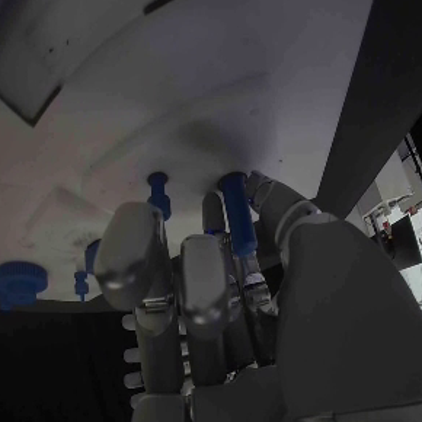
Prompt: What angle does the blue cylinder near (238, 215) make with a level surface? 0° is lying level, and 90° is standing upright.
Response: 83°

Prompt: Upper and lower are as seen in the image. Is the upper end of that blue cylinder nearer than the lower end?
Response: Nope

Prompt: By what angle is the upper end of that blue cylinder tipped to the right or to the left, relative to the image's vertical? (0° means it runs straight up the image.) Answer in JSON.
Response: {"direction": "left", "degrees": 12}

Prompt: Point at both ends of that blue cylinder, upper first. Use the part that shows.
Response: (230, 174) and (248, 255)

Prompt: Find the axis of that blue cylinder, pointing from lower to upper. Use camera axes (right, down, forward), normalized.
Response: [-0.22, -0.92, 0.32]

